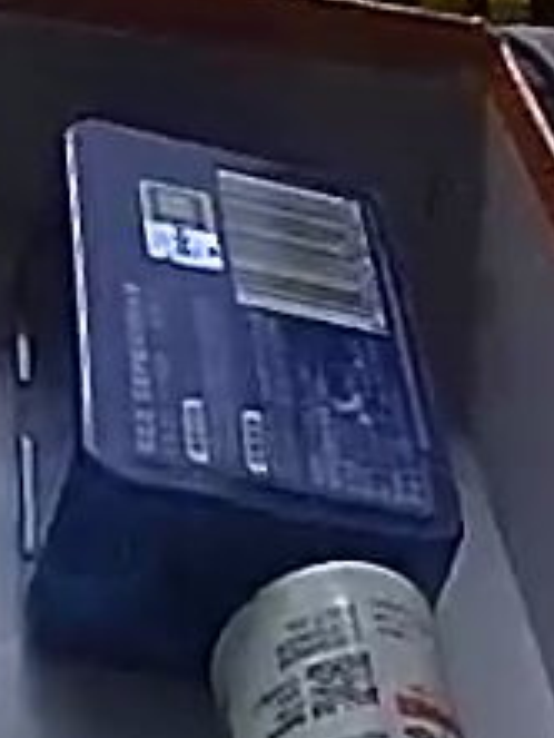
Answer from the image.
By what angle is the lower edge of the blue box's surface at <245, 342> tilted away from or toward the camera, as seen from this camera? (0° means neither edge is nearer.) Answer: 54° toward
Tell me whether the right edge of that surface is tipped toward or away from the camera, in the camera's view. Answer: away
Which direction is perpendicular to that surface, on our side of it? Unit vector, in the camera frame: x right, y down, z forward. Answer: (0.29, -0.77, -0.56)
